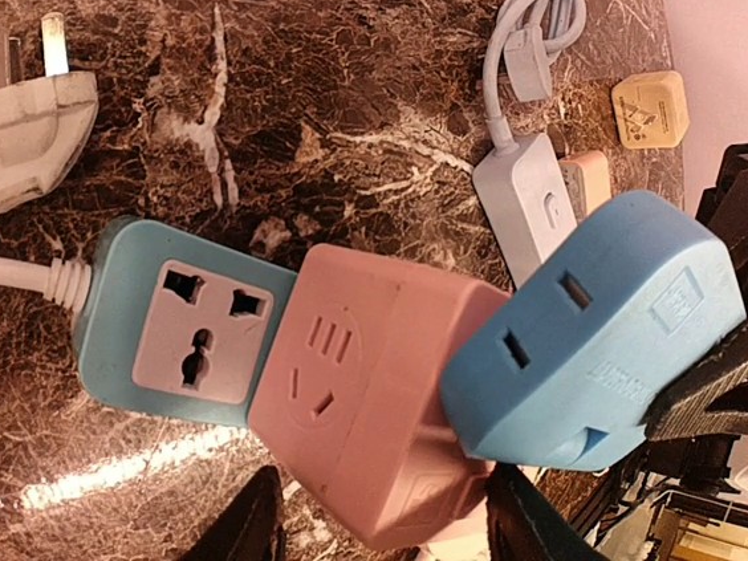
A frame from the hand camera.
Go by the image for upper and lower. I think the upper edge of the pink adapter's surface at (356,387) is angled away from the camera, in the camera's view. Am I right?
Yes.

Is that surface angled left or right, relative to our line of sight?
Left.

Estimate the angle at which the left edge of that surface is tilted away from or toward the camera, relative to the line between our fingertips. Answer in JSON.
{"direction": "away", "degrees": 44}

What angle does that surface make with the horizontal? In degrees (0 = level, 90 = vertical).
88 deg.

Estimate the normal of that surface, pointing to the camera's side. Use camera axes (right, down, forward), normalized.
x=-0.71, y=-0.25, z=-0.66

